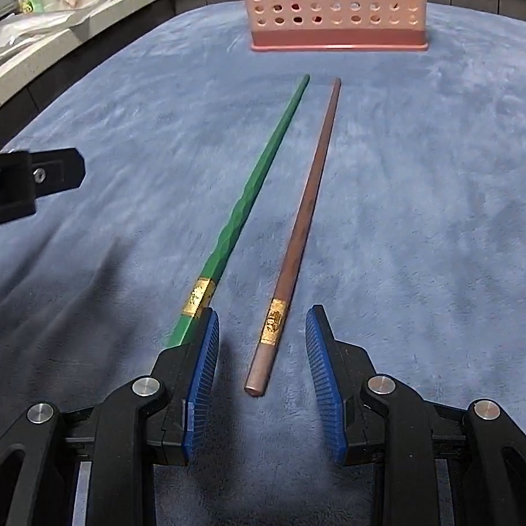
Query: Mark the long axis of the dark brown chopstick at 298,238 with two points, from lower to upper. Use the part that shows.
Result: 252,396 and 339,78
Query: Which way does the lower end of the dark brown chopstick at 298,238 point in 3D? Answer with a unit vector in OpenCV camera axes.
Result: [-0.27, 0.80, -0.54]
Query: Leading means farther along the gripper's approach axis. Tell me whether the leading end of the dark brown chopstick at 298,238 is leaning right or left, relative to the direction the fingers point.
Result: Right
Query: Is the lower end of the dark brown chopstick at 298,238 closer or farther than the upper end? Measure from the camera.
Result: Closer
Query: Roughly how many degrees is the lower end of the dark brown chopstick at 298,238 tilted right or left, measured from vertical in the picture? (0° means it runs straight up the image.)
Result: 15 degrees left
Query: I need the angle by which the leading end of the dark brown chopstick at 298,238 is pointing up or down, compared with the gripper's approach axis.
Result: 36 degrees up
